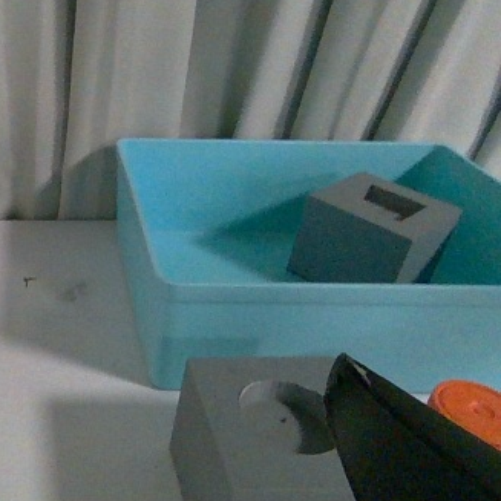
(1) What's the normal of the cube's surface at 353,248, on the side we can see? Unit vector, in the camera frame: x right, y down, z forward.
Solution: x=-0.63, y=0.27, z=-0.73
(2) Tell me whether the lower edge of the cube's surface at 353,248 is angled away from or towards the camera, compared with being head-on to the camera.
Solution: away
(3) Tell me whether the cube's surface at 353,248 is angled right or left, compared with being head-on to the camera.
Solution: left
